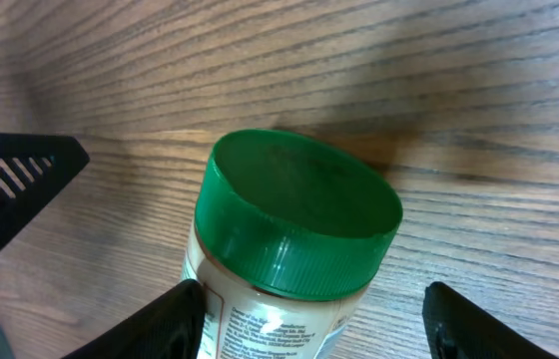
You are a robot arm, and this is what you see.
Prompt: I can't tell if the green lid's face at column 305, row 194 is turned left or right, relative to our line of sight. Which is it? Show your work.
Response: Normal (right, down, forward): (0.31, -0.82, -0.48)
Result: Right.

